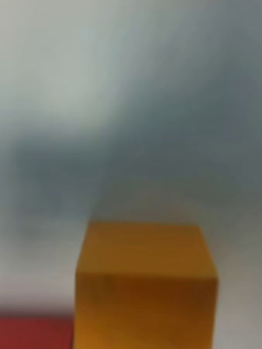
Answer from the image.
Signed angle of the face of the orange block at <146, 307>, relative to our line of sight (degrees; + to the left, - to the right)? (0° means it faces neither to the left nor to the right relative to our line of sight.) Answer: 0
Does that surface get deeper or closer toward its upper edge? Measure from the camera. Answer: closer
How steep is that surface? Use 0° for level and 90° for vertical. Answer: 4 deg
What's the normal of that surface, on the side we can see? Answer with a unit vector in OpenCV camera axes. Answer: (-0.02, 0.17, -0.98)
